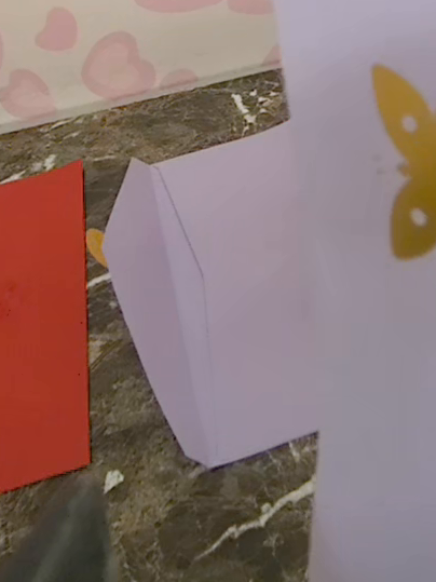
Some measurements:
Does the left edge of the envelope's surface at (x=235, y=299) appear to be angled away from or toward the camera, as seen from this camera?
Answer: Away.
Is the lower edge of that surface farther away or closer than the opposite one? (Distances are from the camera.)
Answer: Closer.
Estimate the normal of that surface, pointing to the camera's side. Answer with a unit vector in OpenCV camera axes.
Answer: x=-0.17, y=-0.62, z=-0.77
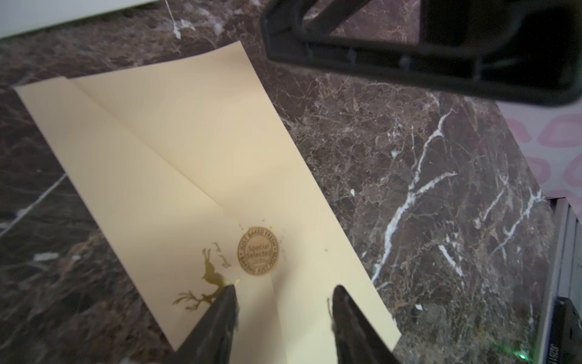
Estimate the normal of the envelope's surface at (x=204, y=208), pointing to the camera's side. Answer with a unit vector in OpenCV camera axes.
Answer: x=0.46, y=-0.22, z=-0.86
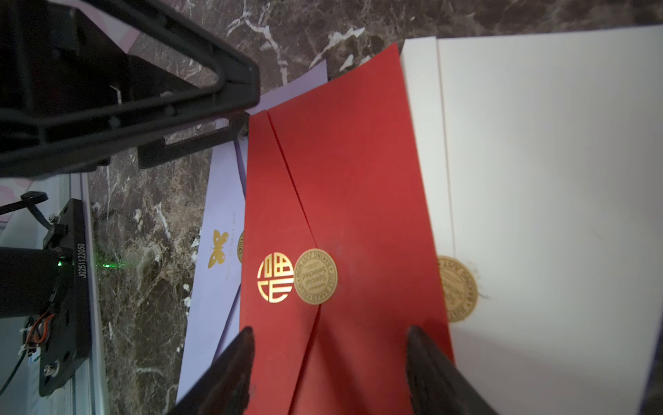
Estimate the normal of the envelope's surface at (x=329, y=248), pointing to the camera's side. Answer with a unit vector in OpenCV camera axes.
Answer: x=-0.41, y=-0.22, z=-0.88
